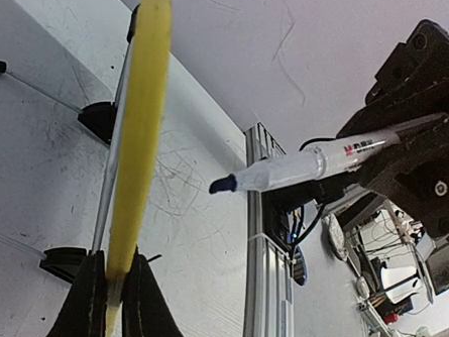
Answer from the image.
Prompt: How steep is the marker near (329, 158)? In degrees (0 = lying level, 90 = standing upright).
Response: 39 degrees

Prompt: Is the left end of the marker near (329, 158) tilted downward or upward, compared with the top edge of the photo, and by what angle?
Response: 18 degrees down

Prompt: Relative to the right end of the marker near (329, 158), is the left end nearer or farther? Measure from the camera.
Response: nearer

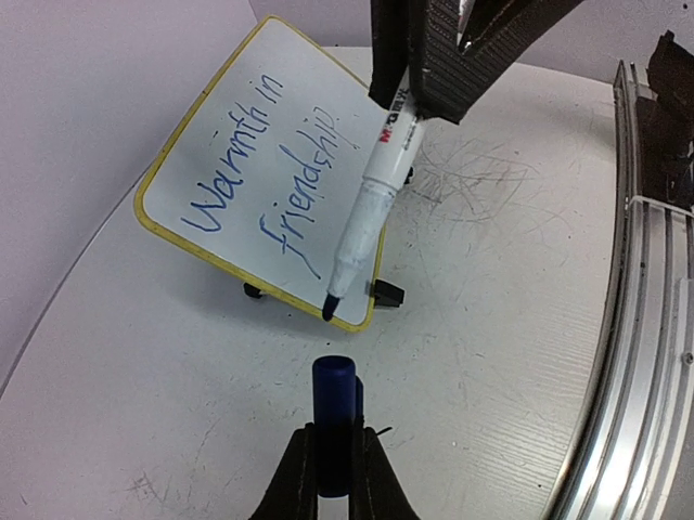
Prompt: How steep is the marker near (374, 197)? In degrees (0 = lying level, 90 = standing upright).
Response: 31 degrees

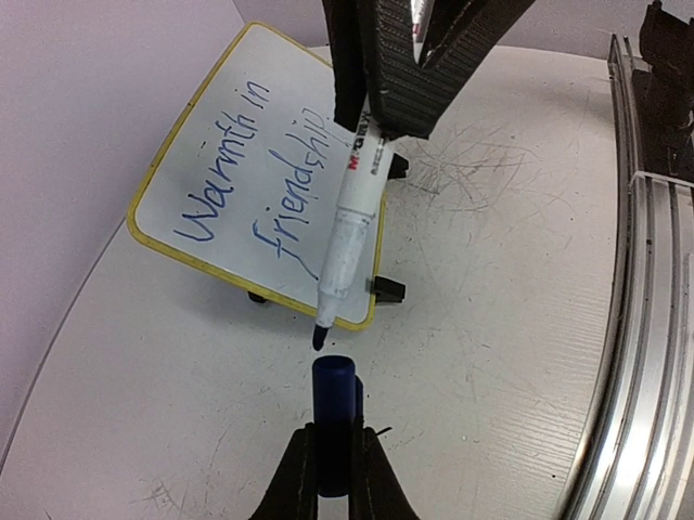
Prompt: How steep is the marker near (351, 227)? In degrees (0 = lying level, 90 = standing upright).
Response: 32 degrees

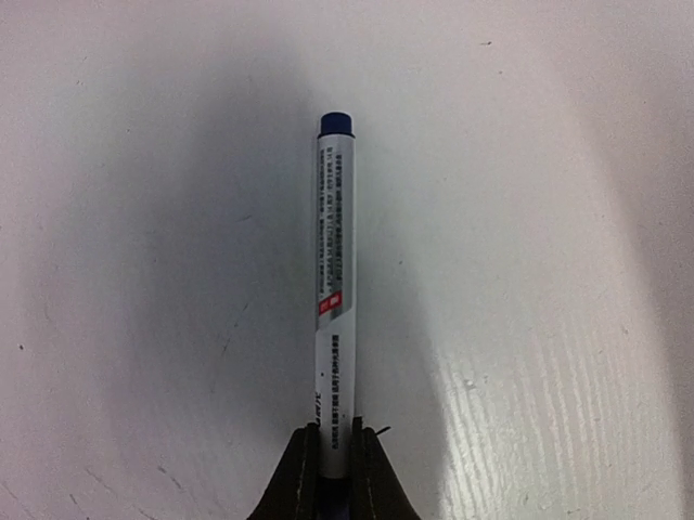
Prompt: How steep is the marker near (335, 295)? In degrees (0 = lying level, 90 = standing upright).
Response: 1 degree

